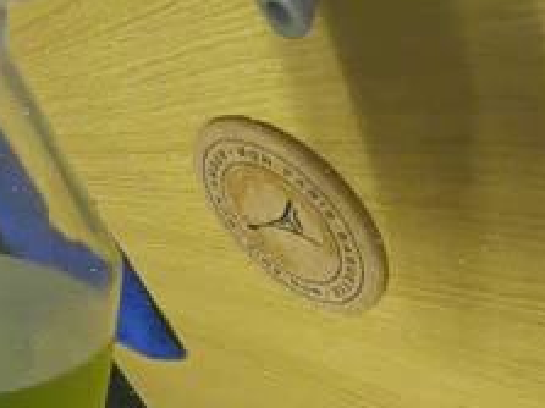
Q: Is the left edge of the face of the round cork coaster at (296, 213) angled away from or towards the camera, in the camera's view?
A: Away from the camera
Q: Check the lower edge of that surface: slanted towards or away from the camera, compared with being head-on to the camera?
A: Away from the camera
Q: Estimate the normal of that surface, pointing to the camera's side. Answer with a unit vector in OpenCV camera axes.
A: (-0.64, 0.61, -0.47)
